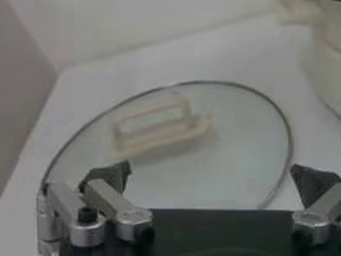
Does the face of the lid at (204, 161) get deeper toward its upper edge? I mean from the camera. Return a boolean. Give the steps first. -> Normal (right, down, forward): x=-0.27, y=-0.76, z=-0.59
Result: True
